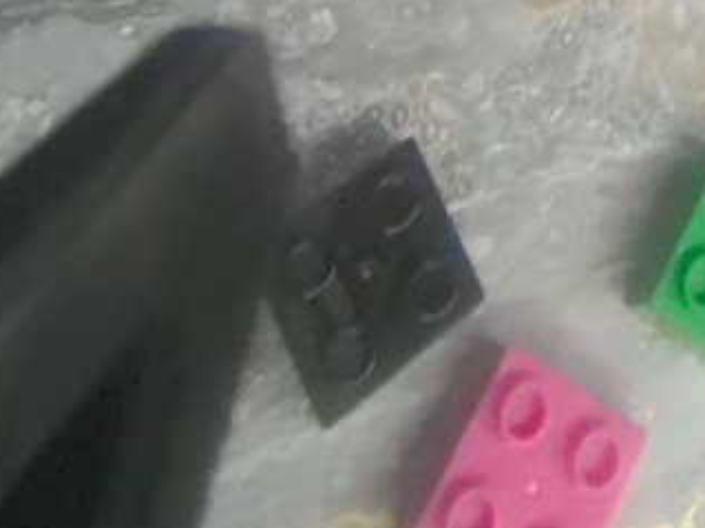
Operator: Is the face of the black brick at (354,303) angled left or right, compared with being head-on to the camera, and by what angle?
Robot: Right by 2 degrees
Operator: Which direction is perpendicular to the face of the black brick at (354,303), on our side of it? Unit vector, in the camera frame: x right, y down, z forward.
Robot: (0.04, -0.02, -1.00)
